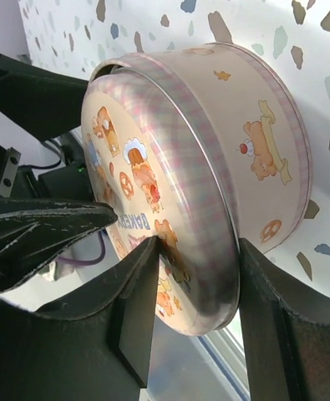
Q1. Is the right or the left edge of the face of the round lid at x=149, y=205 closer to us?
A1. Right.

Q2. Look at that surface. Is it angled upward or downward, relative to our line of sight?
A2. Down.

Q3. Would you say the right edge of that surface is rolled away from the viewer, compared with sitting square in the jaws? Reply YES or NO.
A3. NO

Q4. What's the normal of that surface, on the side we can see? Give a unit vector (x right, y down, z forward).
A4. x=-0.85, y=0.32, z=-0.42

